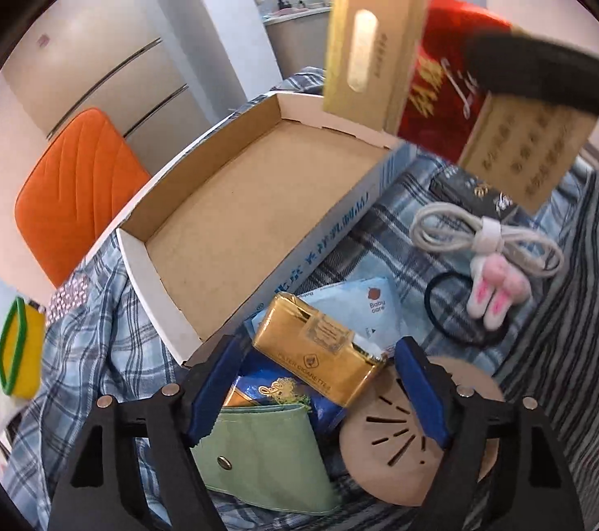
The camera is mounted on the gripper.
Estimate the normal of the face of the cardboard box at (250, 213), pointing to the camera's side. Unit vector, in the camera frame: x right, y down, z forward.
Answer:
[-0.24, -0.45, -0.86]
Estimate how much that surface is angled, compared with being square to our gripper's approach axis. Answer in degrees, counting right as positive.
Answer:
-15
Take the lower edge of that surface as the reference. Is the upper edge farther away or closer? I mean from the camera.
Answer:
Farther away
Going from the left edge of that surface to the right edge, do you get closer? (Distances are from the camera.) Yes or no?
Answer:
Yes
